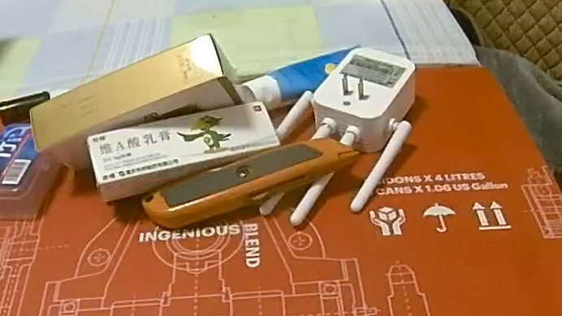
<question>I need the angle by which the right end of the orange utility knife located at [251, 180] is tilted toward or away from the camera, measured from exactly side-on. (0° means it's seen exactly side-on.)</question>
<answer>Away from the camera by 5 deg</answer>
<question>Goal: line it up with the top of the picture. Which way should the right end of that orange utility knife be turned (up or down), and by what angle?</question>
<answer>Turn it down by 20 deg</answer>
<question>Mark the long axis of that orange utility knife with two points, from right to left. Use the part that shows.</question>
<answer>[355, 143] and [147, 219]</answer>
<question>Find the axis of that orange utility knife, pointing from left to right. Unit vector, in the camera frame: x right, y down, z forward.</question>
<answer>x=0.93, y=-0.34, z=0.14</answer>
